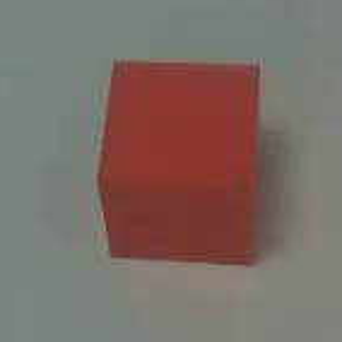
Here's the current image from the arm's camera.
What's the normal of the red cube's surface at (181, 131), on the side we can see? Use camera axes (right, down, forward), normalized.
[-0.06, -0.56, -0.82]
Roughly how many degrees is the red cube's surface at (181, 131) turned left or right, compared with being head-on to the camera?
left by 4 deg
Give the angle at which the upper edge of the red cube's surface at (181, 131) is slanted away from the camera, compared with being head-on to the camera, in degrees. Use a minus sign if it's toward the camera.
36
